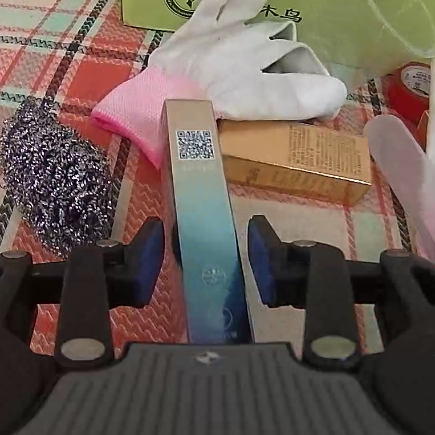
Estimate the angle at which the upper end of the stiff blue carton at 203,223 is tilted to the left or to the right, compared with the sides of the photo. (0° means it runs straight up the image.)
7 deg to the left
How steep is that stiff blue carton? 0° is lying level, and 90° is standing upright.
1 deg
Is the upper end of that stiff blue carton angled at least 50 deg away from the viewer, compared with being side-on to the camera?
no
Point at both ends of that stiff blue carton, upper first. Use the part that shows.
189,98 and 219,346
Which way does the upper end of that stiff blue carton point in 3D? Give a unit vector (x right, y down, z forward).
[-0.12, -0.87, 0.48]
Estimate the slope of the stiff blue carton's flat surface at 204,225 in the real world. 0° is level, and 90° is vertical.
6 deg
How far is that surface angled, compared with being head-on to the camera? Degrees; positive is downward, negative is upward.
-29
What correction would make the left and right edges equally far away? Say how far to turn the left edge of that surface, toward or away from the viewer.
turn it 3 deg away from the viewer
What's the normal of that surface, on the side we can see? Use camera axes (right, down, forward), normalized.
[0.06, -0.50, -0.87]
